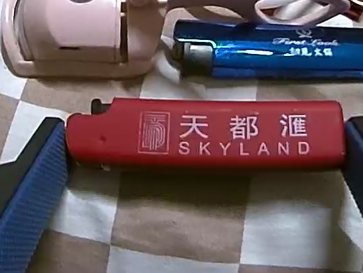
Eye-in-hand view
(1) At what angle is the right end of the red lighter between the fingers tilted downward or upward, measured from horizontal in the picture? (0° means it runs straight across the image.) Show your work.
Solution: Ends: right x=345, y=133; left x=64, y=128
Result: downward by 1°
